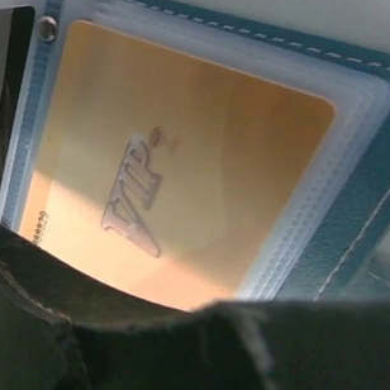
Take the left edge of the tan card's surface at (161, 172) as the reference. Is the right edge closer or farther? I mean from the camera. Closer.
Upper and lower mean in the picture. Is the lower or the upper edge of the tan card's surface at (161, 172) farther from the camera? The lower edge.
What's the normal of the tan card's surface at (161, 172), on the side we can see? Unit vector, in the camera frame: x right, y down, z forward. (-0.34, 0.37, -0.86)
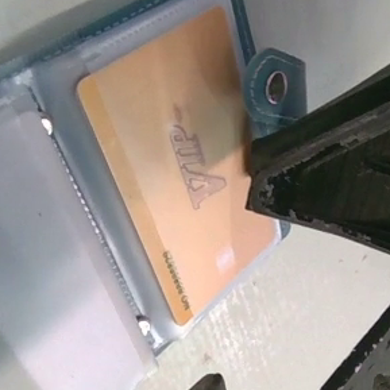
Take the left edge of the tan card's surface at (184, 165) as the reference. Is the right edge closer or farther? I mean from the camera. Farther.
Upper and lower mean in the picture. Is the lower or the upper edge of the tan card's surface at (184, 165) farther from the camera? The lower edge.
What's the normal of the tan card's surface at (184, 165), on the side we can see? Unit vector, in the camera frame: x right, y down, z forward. (0.70, 0.21, -0.68)
